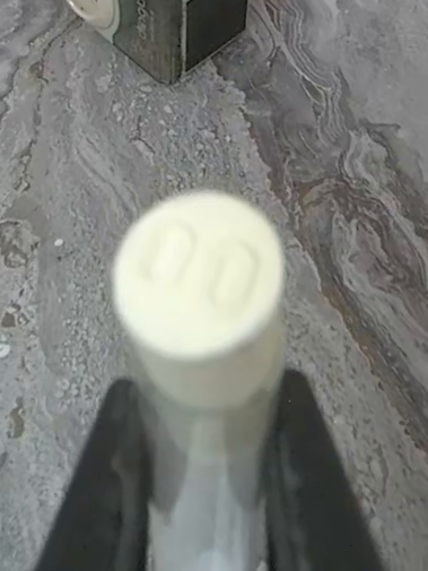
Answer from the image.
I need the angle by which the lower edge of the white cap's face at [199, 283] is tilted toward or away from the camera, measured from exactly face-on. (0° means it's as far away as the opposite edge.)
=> 19 degrees toward
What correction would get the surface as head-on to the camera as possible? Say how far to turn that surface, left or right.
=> turn it 1 degree left
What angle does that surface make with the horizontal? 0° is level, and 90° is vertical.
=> 10 degrees
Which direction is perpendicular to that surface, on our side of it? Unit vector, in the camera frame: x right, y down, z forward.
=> [0.04, -0.32, -0.95]
